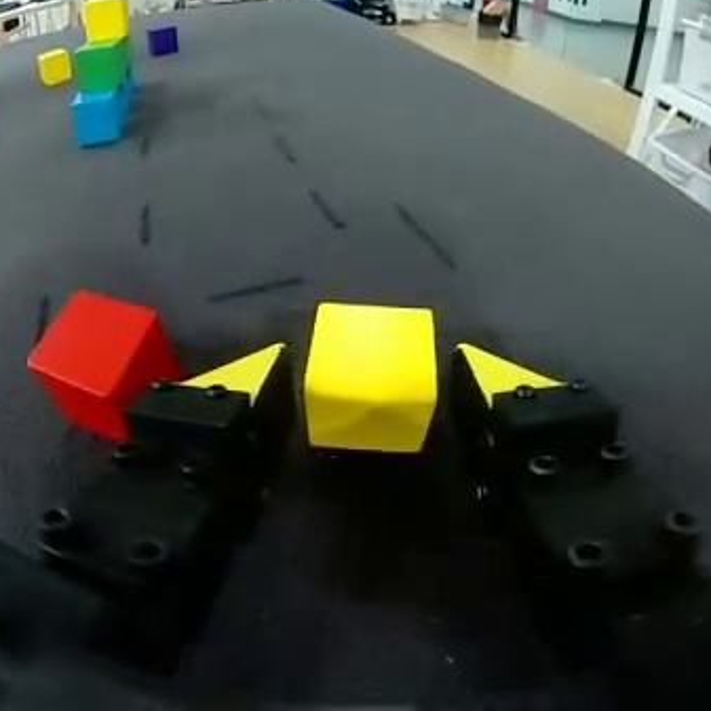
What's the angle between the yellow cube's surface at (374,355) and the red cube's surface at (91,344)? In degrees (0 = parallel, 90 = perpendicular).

3 degrees

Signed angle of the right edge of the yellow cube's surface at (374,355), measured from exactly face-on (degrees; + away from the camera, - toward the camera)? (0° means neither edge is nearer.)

6

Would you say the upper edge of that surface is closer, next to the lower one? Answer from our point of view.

No

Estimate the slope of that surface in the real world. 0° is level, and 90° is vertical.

3 degrees

